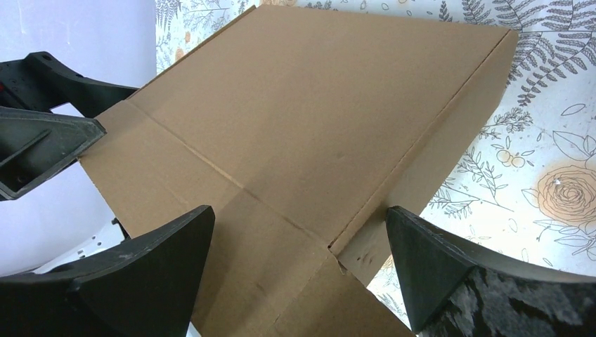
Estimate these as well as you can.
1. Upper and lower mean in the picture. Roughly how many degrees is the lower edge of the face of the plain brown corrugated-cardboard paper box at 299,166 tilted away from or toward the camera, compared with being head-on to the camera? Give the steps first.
Normal (right, down, forward): [-0.27, -0.61, -0.74]
Result: 40° toward
